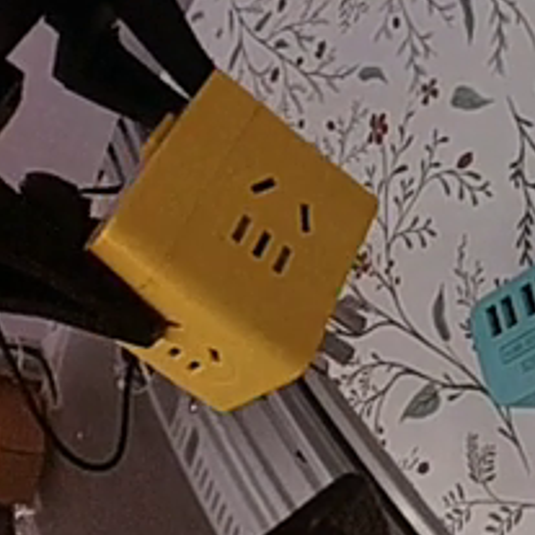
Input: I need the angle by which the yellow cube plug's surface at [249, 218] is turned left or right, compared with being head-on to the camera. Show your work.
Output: Normal (right, down, forward): [0.40, -0.30, -0.87]
Result: Right by 24°
